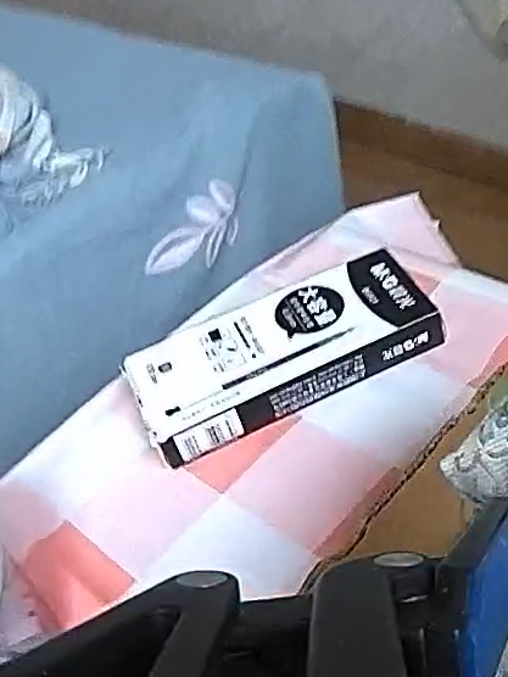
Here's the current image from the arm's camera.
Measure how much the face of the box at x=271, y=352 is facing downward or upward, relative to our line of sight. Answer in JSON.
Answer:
{"direction": "up", "degrees": 47}
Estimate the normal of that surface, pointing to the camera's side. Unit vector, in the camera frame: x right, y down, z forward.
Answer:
x=-0.23, y=-0.72, z=-0.65
